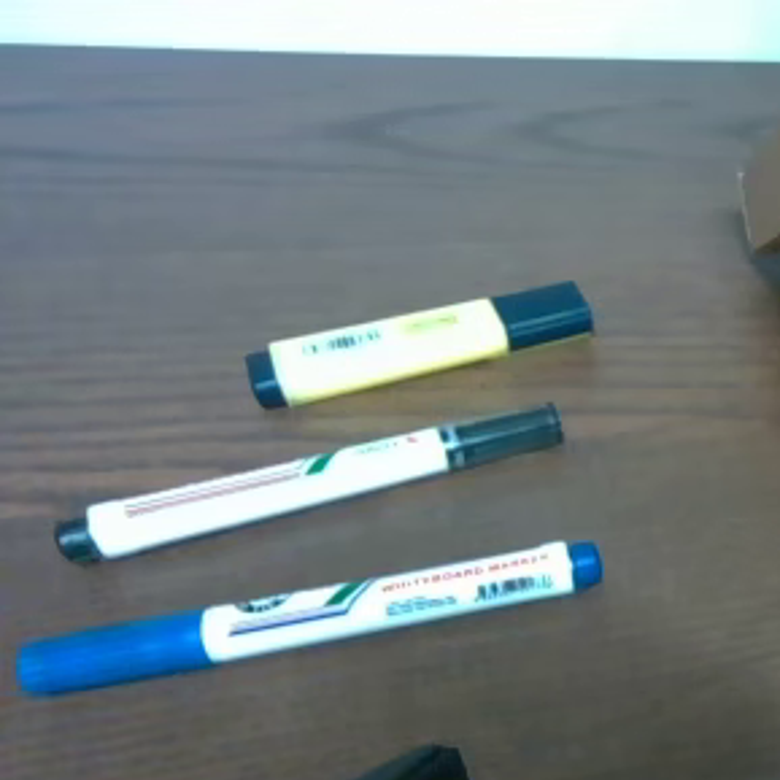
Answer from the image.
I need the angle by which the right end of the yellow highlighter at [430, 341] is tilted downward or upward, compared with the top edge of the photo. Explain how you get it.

Ends: right [589, 303]; left [250, 383]
Result: 13 degrees upward

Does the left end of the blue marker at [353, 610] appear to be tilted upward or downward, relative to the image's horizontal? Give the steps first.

Ends: left [18, 675]; right [601, 563]
Result: Downward

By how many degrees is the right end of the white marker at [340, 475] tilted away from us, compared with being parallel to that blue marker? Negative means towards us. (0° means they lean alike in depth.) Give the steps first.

Ends: right [559, 422]; left [58, 543]
Axis, left to right (right, down, forward): [0.97, -0.25, -0.01]
Other ends: right [601, 563]; left [18, 675]
Other axis, left to right: [0.98, -0.16, -0.13]
Result: 7

